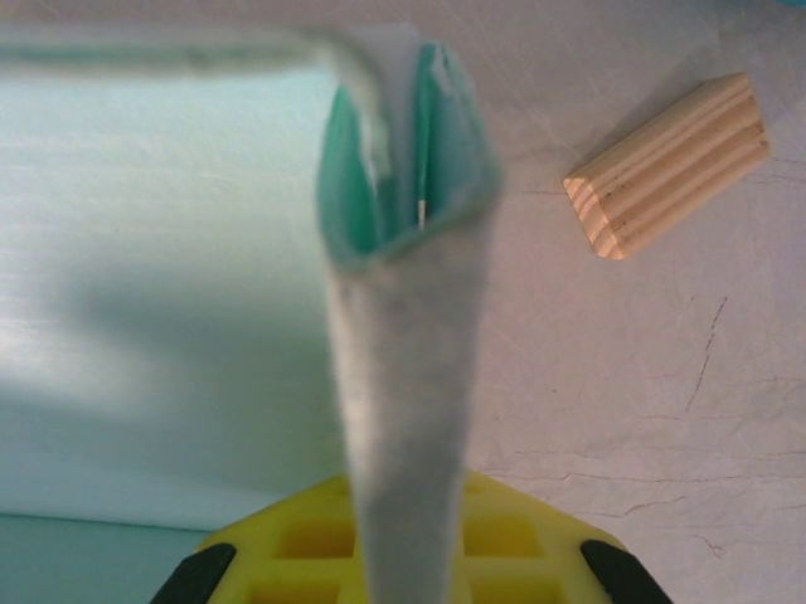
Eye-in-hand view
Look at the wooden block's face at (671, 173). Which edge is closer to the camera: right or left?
left
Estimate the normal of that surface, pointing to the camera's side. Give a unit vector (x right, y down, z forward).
(0.21, 0.21, -0.95)
